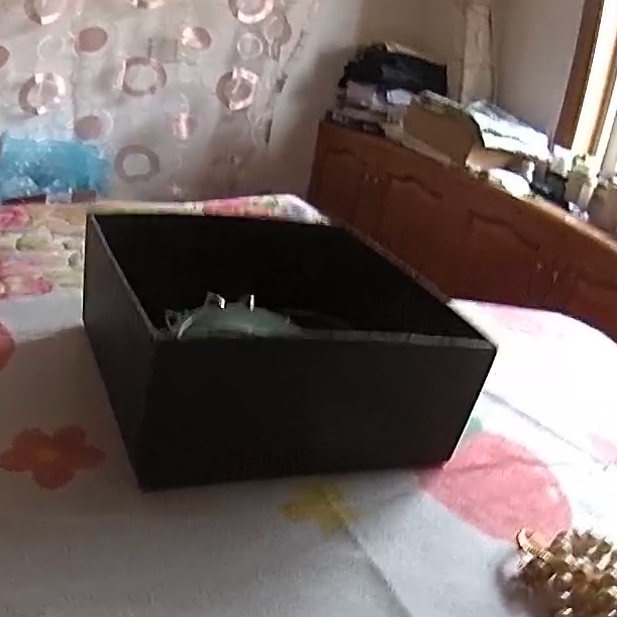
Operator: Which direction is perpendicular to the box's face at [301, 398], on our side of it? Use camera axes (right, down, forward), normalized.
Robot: (0.41, 0.44, -0.80)
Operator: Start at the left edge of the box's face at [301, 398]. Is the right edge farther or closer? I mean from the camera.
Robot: Farther
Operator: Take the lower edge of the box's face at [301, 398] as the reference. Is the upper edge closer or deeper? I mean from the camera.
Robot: Closer
